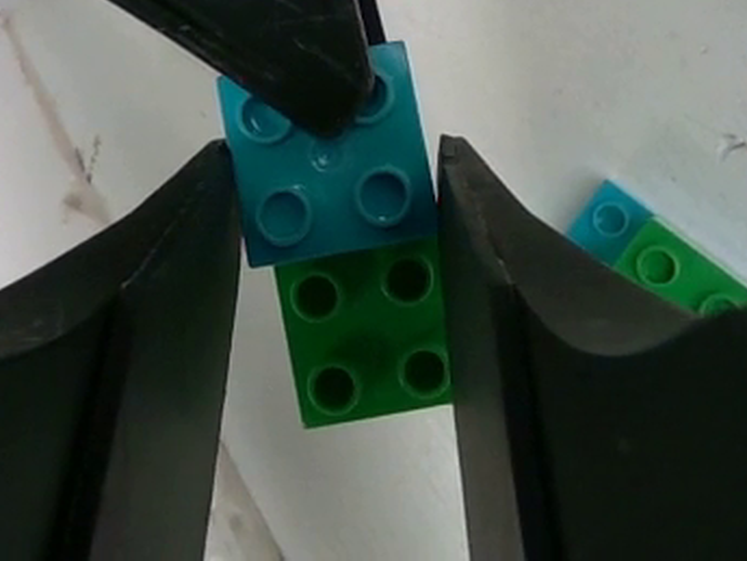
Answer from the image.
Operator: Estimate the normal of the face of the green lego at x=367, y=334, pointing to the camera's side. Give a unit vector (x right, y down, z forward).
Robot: [-0.05, 0.26, -0.96]
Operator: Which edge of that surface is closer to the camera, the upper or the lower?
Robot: Upper.
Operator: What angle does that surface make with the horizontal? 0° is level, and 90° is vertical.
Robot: 22°.
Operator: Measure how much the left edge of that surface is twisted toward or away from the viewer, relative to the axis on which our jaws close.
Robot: Away by 2°.
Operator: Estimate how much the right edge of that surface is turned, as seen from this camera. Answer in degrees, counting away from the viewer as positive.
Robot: -3
